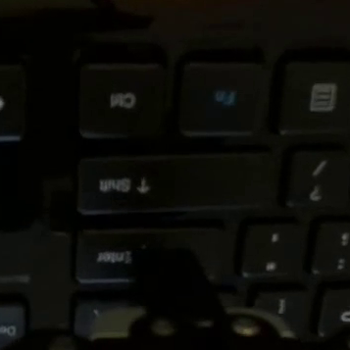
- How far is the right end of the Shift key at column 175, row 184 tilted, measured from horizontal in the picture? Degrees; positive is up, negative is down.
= 1
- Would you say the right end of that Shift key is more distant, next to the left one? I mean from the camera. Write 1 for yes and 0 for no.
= 1
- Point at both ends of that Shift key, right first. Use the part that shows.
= column 277, row 182 and column 78, row 186
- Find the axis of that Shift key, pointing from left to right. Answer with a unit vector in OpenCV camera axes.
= [0.96, -0.02, 0.27]
